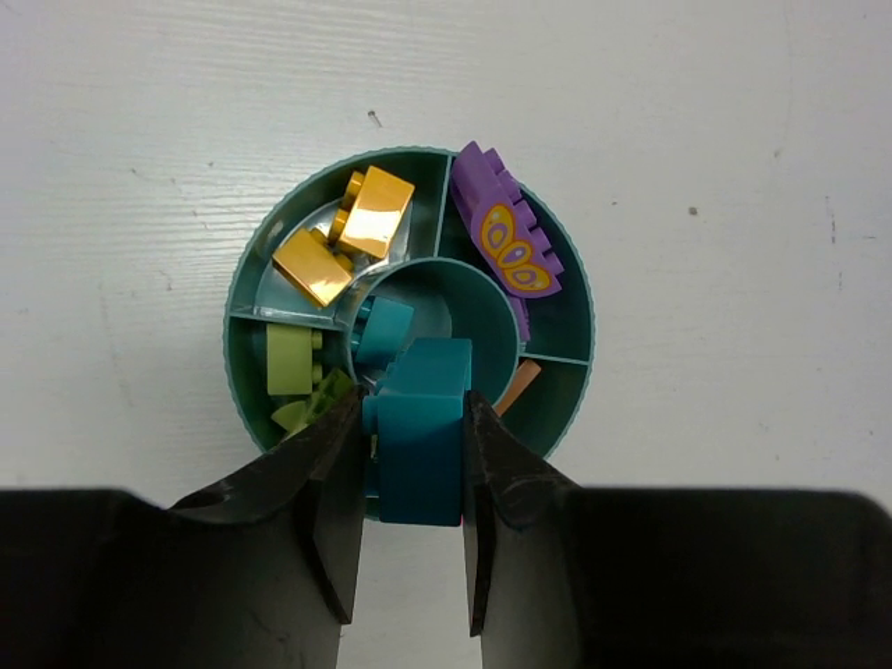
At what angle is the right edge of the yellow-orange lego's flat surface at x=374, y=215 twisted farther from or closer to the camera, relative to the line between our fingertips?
10° farther from the camera

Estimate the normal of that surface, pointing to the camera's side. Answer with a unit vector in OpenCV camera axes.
(0.18, -0.05, -0.98)

